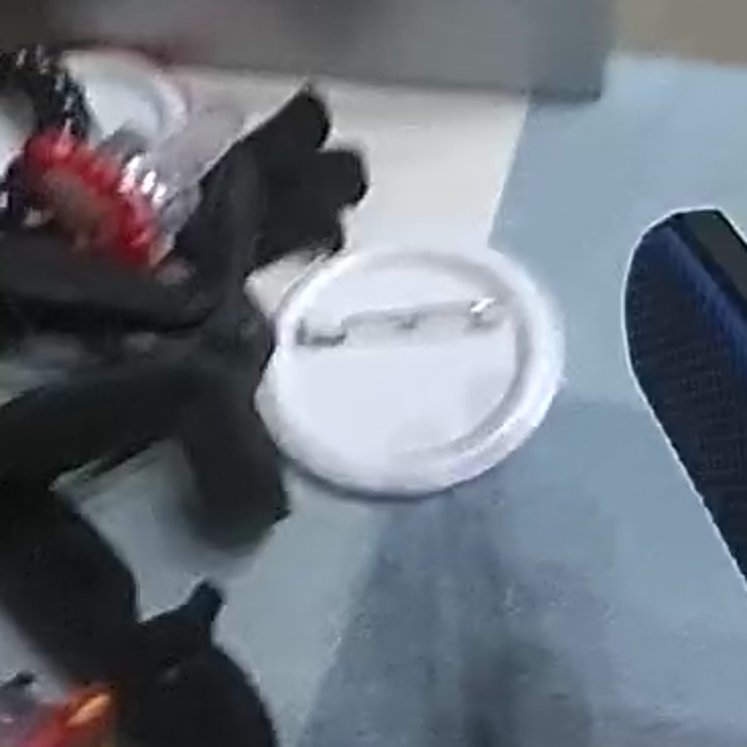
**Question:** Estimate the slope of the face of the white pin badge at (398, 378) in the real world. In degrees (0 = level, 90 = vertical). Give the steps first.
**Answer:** Normal (right, down, forward): [-0.08, -0.49, -0.87]
Up: [-0.08, -0.48, -0.87]
Result: 1°

